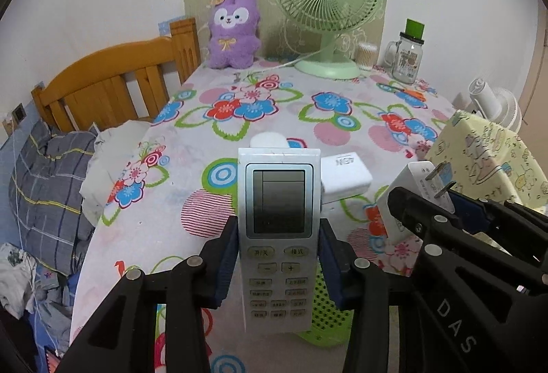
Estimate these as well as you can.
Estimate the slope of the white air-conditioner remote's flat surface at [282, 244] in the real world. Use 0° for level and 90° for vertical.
44 degrees
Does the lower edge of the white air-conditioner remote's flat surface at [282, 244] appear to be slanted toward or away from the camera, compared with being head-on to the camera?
Away from the camera
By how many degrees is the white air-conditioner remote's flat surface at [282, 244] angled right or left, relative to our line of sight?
Right by 5 degrees
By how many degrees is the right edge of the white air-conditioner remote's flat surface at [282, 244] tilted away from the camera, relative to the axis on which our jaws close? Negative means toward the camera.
2
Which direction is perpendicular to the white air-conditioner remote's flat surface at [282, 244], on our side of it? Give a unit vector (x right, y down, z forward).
x=0.04, y=0.09, z=-1.00
